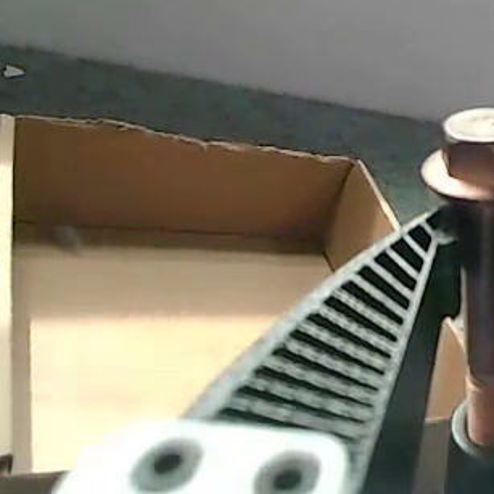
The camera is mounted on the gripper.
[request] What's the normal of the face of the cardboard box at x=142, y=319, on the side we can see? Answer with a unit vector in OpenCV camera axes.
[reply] x=0.30, y=-0.75, z=-0.60
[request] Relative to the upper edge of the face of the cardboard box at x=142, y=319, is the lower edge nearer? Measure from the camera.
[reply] yes
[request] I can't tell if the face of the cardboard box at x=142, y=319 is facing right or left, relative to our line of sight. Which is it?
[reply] right
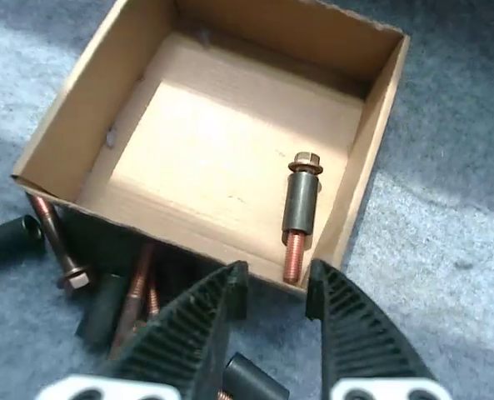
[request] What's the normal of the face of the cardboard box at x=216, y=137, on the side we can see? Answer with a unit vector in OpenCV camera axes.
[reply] x=0.02, y=-0.28, z=-0.96
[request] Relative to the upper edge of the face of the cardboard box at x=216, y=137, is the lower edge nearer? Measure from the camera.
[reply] yes
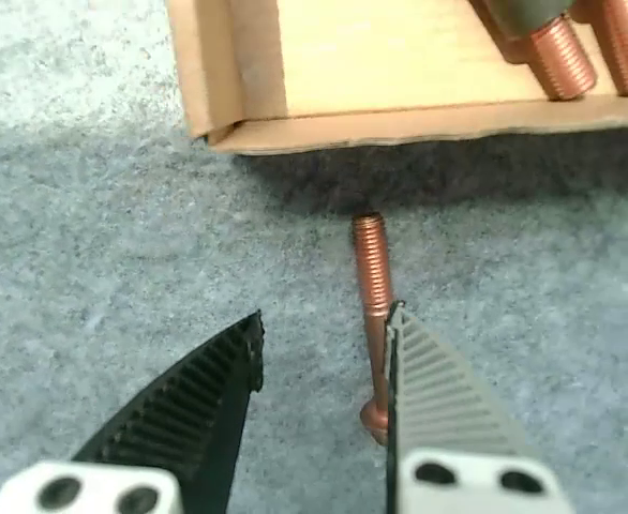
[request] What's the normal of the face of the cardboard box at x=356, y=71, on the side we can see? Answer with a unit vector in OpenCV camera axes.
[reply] x=0.08, y=0.24, z=-0.97
